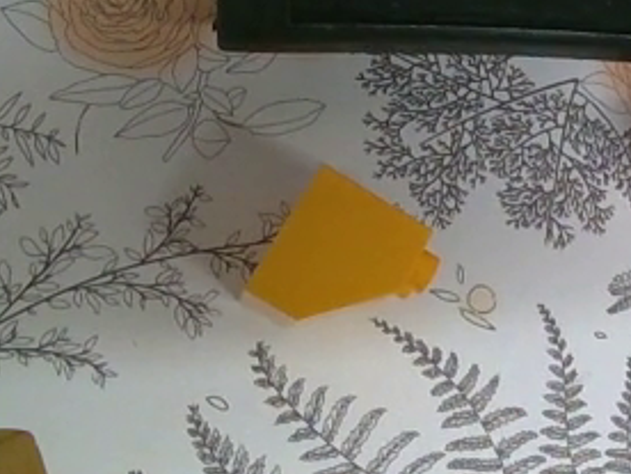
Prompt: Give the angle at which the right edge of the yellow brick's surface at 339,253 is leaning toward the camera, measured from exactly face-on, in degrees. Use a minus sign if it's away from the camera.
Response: -7

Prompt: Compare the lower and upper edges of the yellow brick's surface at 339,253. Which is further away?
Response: Upper.

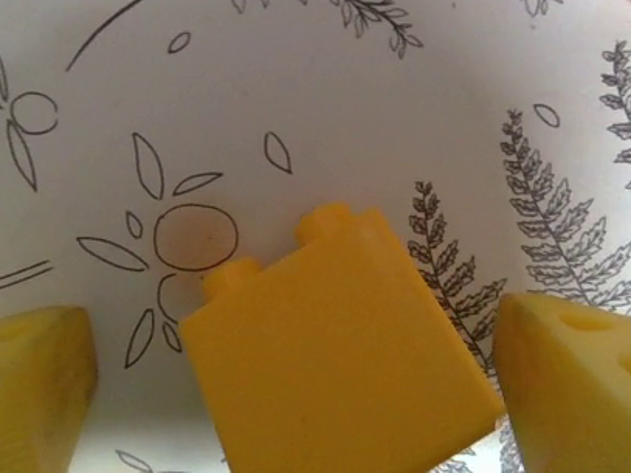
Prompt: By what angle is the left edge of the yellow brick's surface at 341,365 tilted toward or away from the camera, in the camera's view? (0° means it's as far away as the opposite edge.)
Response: Away by 4 degrees.

